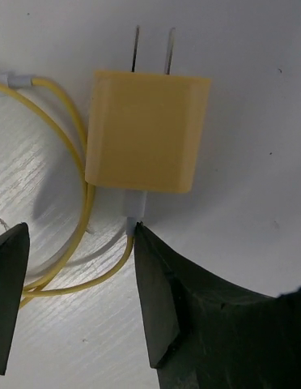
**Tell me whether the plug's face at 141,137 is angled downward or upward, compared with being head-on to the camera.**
down

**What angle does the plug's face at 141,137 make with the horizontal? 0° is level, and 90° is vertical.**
7°

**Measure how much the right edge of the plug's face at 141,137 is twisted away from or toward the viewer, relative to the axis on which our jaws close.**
10° toward

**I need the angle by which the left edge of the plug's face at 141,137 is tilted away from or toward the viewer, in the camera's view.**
2° away

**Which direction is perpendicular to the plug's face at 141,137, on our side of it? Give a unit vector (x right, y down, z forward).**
[-0.02, 0.34, -0.94]

